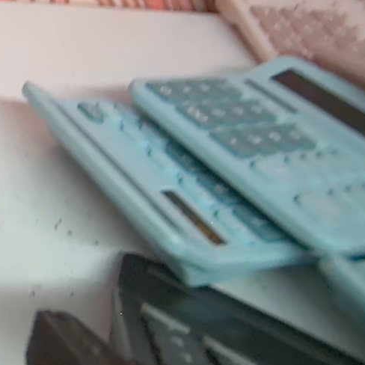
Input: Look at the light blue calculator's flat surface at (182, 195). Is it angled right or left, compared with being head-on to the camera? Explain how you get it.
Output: Normal (right, down, forward): (0.51, -0.74, -0.44)
Result: right
